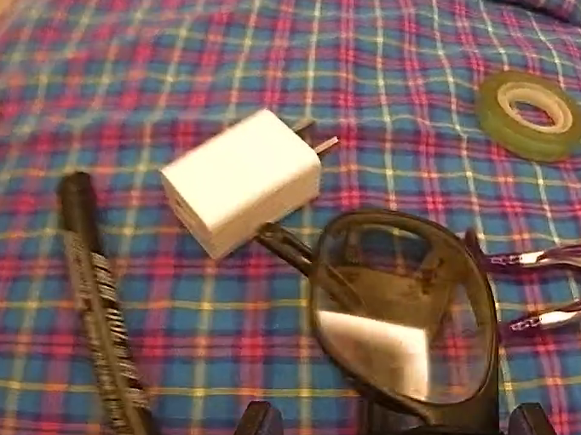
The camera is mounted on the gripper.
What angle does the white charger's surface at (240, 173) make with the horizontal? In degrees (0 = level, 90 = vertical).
2 degrees
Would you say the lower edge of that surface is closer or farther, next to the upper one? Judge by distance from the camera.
closer
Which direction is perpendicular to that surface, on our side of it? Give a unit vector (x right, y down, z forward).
(-0.02, -0.56, -0.83)
